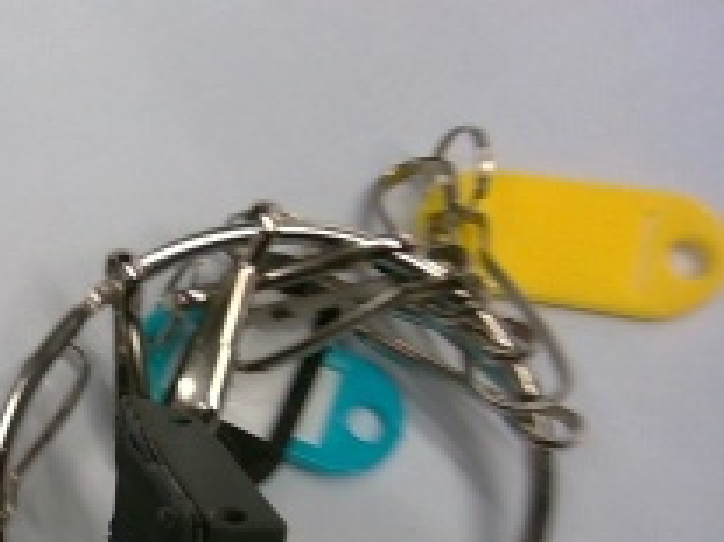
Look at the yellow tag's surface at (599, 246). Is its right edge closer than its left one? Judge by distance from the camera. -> No.
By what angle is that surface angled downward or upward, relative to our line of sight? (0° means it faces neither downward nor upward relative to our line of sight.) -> 18 degrees up.
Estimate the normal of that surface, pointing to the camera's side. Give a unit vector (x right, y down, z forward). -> x=0.29, y=-0.26, z=-0.92
